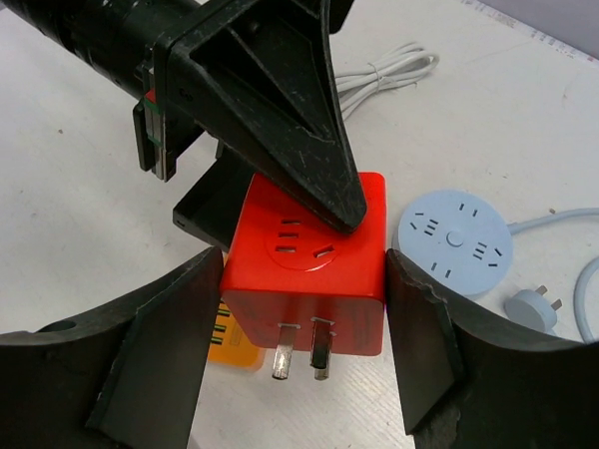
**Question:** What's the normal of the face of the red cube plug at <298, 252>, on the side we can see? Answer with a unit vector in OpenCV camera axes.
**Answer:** [-0.15, -0.56, -0.82]

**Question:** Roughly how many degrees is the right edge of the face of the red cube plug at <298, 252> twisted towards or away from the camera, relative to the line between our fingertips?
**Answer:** towards by 6 deg

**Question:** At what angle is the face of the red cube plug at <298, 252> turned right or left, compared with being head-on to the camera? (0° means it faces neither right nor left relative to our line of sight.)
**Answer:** left by 10 deg

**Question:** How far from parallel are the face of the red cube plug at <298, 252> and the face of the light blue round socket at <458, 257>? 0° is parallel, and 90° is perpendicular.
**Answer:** 10 deg

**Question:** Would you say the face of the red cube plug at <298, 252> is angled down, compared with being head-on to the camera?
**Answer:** no

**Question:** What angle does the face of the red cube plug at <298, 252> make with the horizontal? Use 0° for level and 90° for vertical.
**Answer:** 10 deg

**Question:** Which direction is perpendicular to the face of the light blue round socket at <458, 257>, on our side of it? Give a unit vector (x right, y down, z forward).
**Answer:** [-0.05, -0.44, -0.90]

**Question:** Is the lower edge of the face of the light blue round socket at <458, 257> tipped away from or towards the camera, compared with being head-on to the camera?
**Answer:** towards

